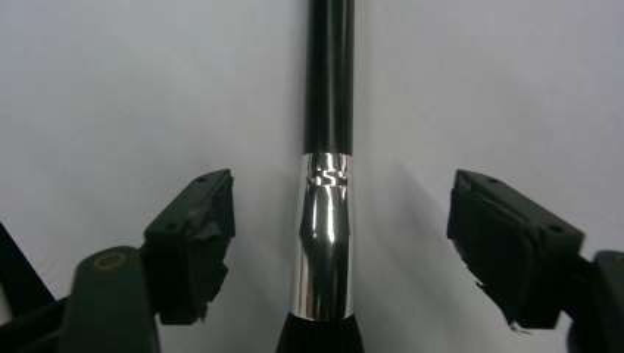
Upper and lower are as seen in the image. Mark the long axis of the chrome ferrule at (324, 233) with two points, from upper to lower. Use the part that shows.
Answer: (328, 153) and (318, 320)
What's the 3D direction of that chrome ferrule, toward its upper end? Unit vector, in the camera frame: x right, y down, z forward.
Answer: [0.06, -0.99, 0.12]
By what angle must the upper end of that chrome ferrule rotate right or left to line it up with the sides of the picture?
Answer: turn it left by 3 degrees
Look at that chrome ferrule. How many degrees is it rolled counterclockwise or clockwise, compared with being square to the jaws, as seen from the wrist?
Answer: clockwise by 4 degrees
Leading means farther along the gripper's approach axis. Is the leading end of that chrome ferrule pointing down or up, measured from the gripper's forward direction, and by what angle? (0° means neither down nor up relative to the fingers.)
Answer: up by 65 degrees
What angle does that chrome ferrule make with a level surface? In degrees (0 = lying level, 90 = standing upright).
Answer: 4 degrees
